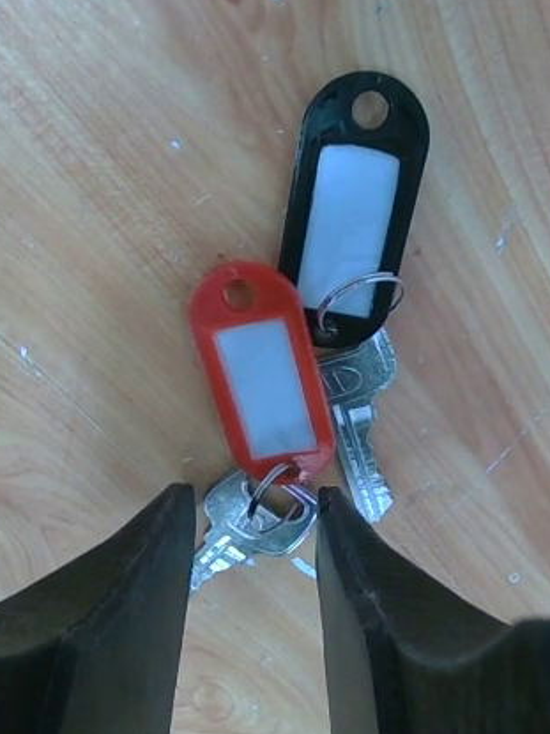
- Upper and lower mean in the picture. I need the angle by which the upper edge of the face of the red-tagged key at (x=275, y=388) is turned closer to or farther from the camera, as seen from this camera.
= closer to the camera by 27 degrees
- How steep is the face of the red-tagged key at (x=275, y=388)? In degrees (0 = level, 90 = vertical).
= 4 degrees
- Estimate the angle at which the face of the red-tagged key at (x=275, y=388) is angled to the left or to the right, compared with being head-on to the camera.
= to the right by 2 degrees
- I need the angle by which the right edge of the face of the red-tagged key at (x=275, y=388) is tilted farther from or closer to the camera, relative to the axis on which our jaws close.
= farther from the camera by 2 degrees
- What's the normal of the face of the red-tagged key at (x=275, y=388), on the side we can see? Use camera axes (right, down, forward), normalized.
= (0.03, 0.43, -0.90)
